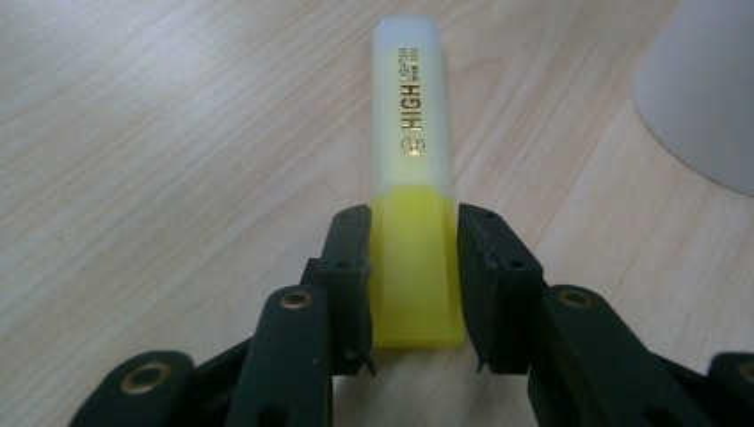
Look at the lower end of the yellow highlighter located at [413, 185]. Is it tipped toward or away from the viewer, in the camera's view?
toward the viewer
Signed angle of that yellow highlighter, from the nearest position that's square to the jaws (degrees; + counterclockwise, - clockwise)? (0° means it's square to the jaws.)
0
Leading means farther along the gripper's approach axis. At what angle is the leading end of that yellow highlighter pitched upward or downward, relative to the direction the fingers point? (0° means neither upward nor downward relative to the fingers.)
upward by 47 deg
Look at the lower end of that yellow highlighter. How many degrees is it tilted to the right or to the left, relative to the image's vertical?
to the right by 2 deg
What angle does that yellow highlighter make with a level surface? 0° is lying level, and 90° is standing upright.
4 deg
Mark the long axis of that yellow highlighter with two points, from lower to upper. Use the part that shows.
[420, 346] and [406, 15]
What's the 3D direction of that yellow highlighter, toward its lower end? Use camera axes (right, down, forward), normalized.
[0.00, 0.91, -0.41]
